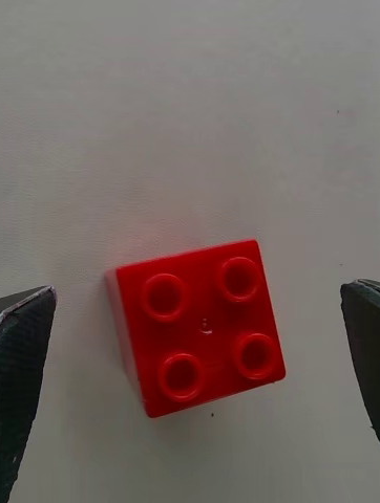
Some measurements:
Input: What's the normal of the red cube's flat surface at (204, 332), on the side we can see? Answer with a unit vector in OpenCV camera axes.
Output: [0.25, -0.07, -0.97]
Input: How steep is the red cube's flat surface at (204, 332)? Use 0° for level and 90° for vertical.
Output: 5°
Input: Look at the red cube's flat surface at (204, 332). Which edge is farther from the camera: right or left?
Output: right
